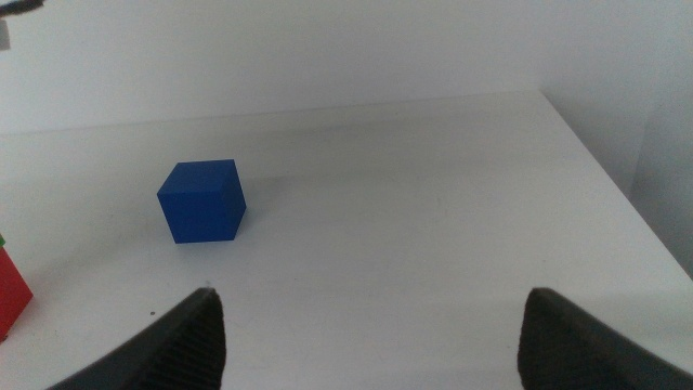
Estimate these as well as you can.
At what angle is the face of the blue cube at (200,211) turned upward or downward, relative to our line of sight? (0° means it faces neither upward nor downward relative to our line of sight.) down by 40°
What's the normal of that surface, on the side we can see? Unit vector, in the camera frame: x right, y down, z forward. x=-0.01, y=0.59, z=-0.81
